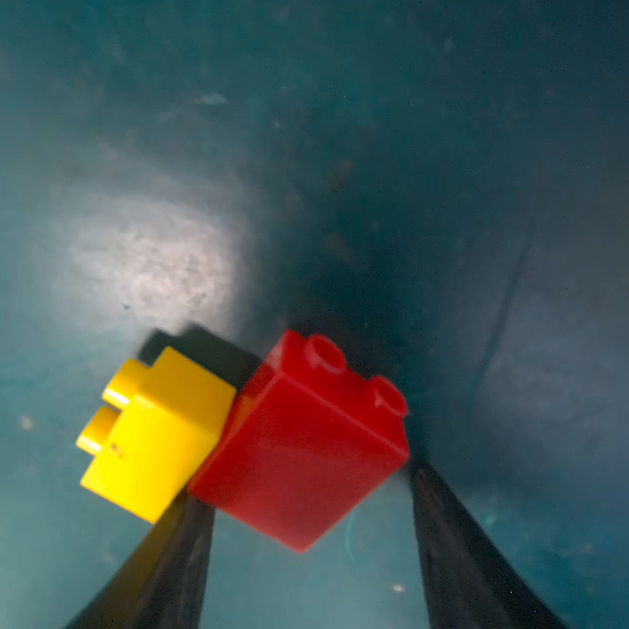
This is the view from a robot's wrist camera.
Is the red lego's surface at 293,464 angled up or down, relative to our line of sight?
down
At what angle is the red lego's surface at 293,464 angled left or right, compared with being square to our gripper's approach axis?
left by 3 deg
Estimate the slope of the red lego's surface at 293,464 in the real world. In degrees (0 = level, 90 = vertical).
1 deg
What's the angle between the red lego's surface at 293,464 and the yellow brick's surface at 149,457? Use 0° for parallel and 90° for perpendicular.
5 deg
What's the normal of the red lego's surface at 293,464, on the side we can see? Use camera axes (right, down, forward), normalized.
[-0.02, 0.47, -0.88]
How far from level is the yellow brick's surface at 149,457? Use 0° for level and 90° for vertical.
4 deg
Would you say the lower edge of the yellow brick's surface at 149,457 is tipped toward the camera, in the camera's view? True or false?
false
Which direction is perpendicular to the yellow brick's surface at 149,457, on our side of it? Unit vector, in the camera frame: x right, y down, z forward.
[0.03, 0.40, -0.92]
